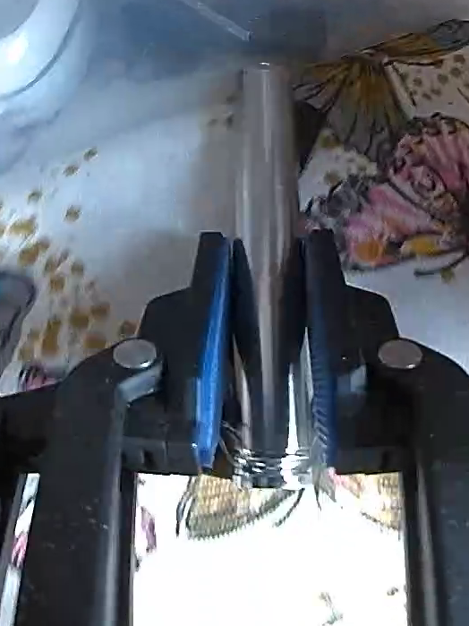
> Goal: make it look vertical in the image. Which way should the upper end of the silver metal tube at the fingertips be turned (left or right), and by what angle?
turn it 1 degree right
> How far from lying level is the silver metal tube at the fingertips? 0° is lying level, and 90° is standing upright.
2 degrees
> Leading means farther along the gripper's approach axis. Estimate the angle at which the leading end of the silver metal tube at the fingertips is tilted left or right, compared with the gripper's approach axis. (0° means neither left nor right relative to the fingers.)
1 degree left
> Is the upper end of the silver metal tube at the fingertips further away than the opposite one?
yep
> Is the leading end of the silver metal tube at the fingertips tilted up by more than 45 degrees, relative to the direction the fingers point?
nope
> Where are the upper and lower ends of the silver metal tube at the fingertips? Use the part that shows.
column 266, row 64 and column 274, row 485
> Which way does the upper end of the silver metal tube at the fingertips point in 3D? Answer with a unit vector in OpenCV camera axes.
x=0.01, y=-0.96, z=0.29
